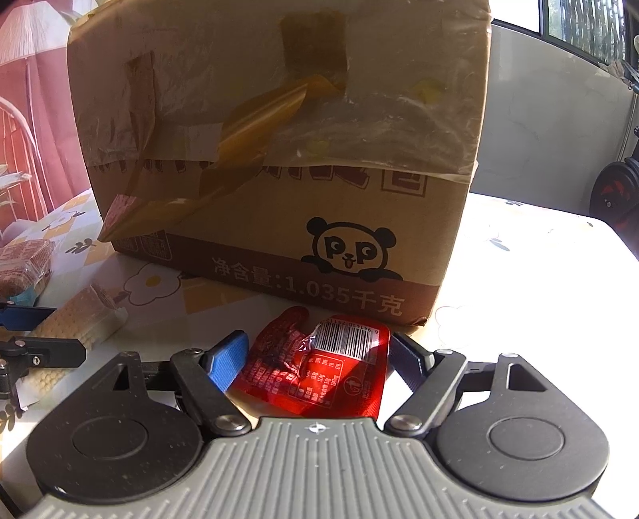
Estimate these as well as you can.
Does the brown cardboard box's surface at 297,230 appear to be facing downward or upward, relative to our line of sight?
down
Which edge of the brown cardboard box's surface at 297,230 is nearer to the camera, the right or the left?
right
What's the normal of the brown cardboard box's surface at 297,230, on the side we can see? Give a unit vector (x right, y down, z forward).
x=-0.32, y=0.57, z=-0.76
